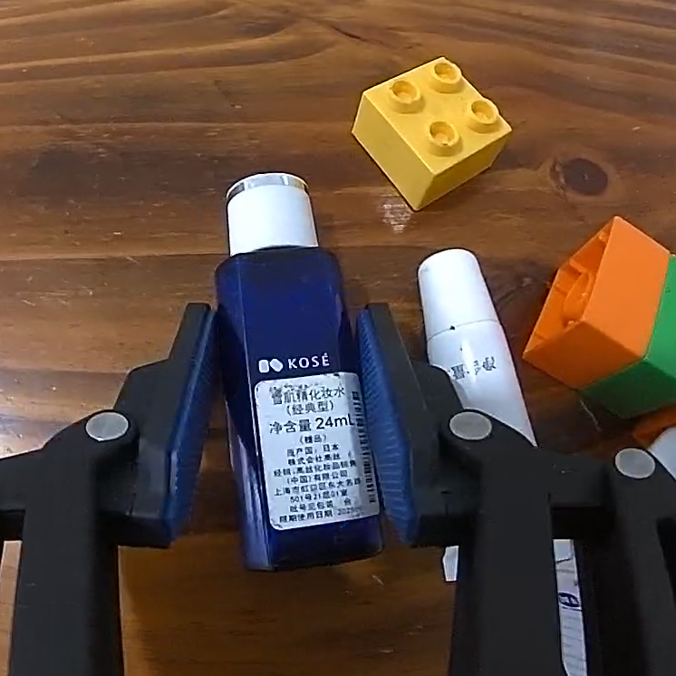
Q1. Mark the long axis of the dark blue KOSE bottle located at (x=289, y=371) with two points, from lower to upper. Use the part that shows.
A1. (x=317, y=565) and (x=262, y=174)

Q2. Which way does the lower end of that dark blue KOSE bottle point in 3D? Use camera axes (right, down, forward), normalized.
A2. x=0.17, y=0.94, z=-0.31

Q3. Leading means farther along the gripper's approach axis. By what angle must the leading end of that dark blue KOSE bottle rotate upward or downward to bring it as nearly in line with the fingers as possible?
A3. Turn it 39° down

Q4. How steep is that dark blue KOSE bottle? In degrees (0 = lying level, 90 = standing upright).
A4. 4°

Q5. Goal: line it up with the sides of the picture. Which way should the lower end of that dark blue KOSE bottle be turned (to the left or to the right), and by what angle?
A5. Turn it 8° left

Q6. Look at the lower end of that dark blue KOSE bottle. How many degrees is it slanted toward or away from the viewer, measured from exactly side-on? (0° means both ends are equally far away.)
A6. 17° toward

